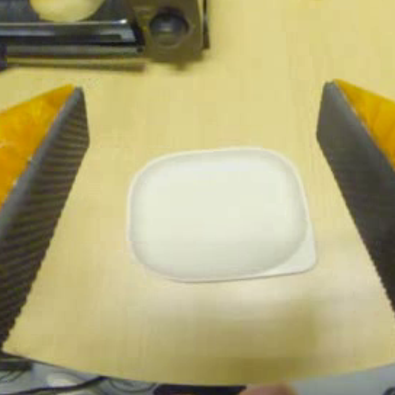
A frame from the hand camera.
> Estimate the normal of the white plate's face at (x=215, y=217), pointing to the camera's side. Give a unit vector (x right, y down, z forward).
x=-0.15, y=-0.31, z=-0.94
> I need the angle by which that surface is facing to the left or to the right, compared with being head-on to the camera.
left by 7 deg
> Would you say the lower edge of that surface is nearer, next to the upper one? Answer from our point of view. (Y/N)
Y
